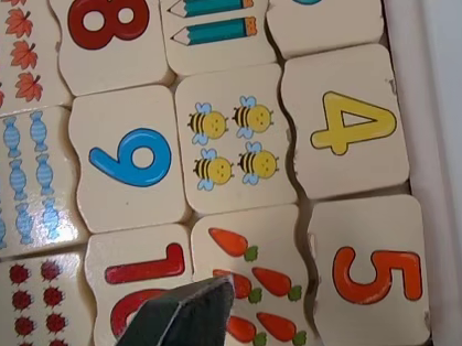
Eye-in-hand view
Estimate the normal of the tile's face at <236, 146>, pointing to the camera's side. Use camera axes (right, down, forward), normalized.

x=-0.26, y=-0.18, z=-0.95

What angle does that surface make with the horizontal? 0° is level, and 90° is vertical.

2°

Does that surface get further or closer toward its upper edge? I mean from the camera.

Further

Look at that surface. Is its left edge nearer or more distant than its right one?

More distant

